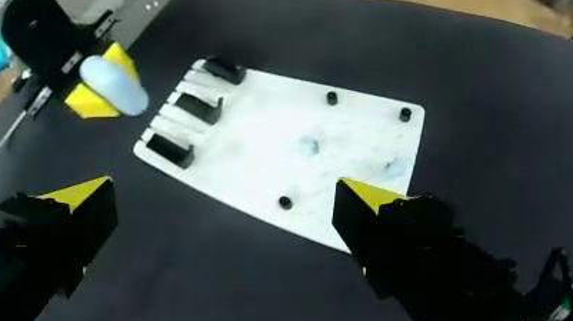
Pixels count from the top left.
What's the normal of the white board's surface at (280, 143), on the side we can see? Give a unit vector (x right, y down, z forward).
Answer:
[-0.17, -0.42, -0.89]
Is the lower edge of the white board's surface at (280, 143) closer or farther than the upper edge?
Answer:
Closer
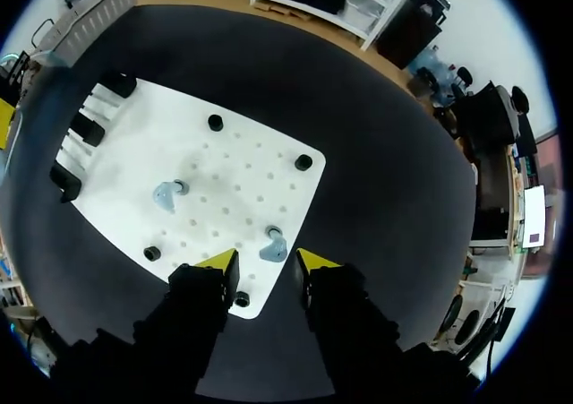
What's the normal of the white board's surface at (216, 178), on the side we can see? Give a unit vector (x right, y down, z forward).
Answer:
[0.22, -0.07, -0.97]
